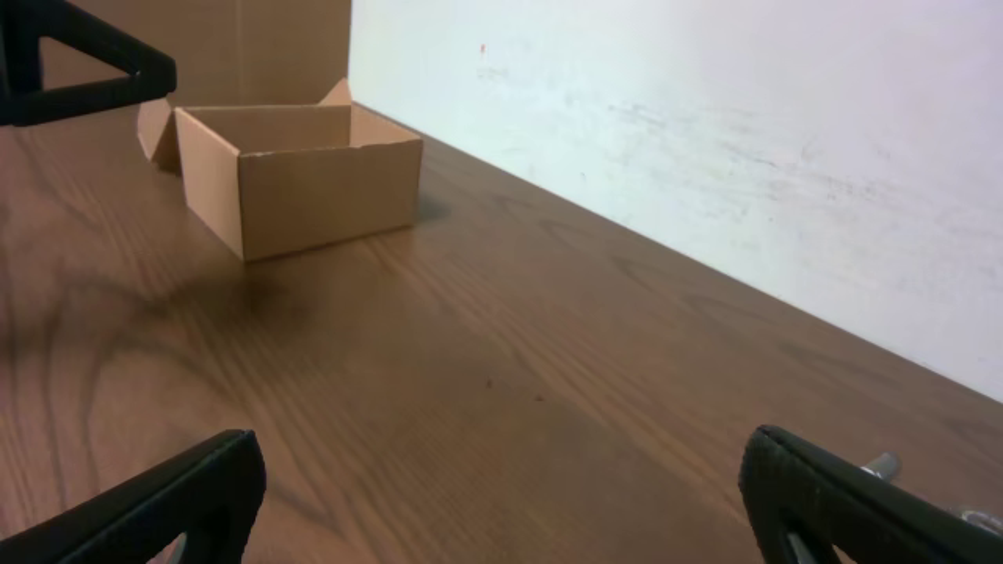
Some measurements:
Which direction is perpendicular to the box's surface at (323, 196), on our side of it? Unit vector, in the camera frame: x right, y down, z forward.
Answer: x=0.70, y=0.52, z=-0.49
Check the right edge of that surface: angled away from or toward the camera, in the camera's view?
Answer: away
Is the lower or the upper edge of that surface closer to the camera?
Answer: upper
